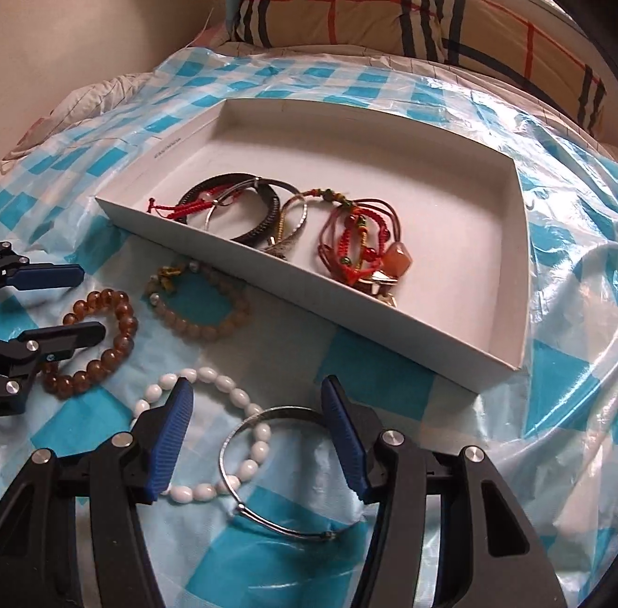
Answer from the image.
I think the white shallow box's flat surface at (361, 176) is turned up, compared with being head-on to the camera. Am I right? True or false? True.
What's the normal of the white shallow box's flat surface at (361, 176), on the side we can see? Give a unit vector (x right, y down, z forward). (-0.05, -0.50, -0.87)
